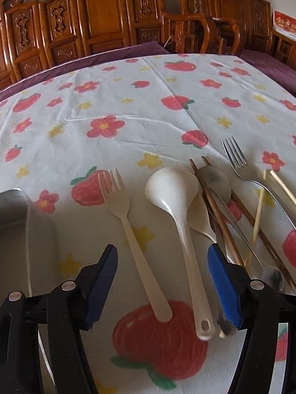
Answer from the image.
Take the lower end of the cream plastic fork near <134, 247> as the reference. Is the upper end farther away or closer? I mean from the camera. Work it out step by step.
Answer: Ends: upper <106, 169>; lower <167, 321>
Axis, lower to upper (right, down, forward): [-0.36, -0.78, 0.51]
Result: Farther away
